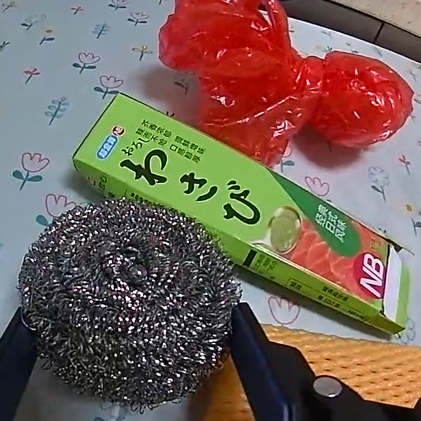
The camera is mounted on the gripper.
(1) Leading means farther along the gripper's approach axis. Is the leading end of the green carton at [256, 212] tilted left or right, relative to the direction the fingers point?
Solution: Left
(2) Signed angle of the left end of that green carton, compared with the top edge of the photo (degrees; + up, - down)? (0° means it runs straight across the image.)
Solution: 30
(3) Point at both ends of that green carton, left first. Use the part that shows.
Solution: [90, 122] and [415, 309]
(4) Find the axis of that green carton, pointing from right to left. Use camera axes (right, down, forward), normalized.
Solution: (-0.87, -0.49, 0.03)
